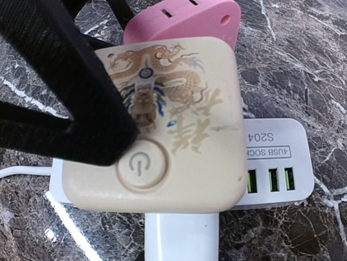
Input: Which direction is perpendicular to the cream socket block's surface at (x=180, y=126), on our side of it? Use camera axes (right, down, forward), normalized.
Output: (-0.14, -0.31, -0.94)
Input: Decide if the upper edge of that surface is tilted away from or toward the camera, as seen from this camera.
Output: Away from the camera
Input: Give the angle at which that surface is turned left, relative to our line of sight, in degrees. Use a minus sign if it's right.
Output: 7
